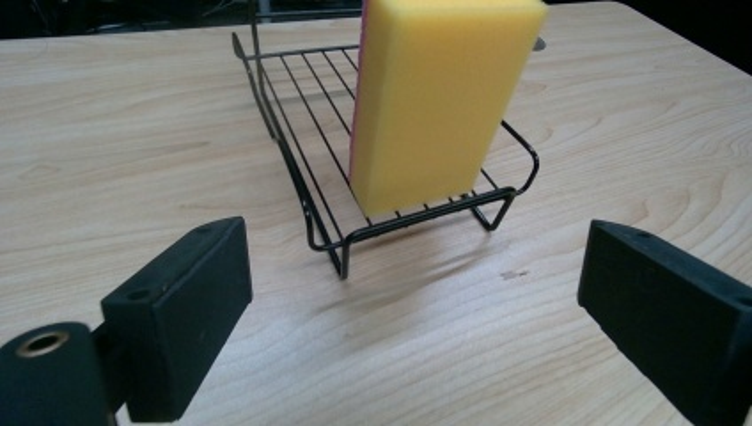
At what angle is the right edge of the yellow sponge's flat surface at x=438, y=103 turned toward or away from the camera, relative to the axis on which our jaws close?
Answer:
Away by 18°.
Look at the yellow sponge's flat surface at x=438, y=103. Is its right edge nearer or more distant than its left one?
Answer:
More distant.
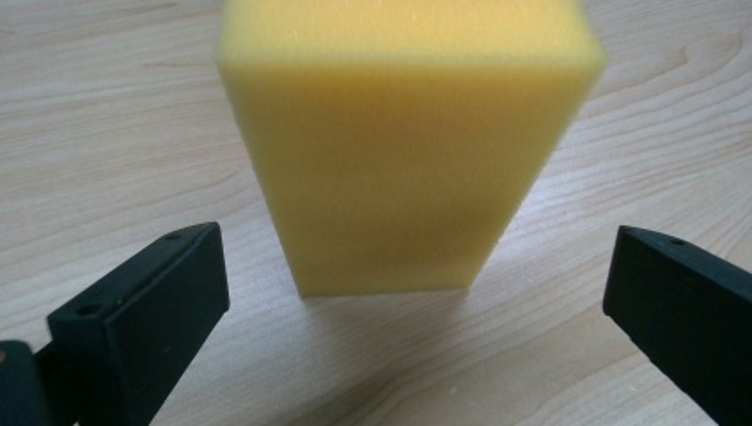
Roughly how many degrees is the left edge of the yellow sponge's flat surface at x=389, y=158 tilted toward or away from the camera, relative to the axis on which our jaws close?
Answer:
Toward by 4°.
